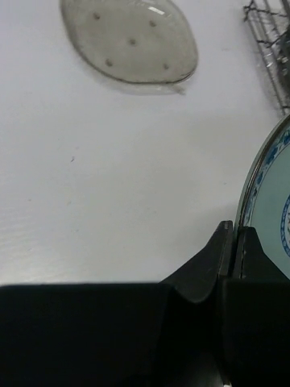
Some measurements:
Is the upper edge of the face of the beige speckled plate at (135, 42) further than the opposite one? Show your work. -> Normal (right, down, forward): [0.22, -0.32, -0.92]
Result: Yes
